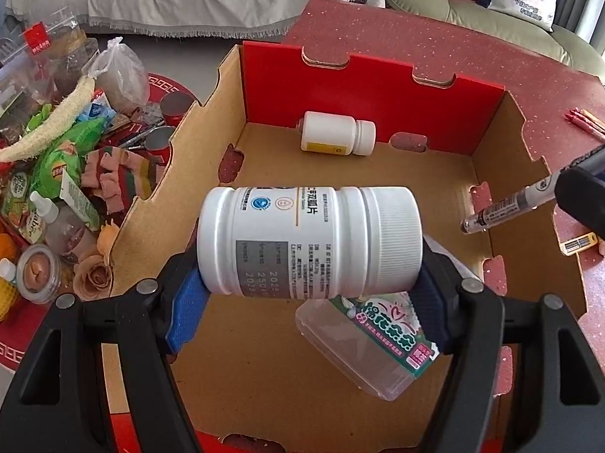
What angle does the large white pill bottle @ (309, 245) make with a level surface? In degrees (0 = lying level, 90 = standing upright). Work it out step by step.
Ends: right (422, 236); left (196, 244)
Axis, left to right (right, down, forward): [1.00, -0.03, 0.00]
Up: [0.04, -0.47, -0.88]
Result: 3 degrees.
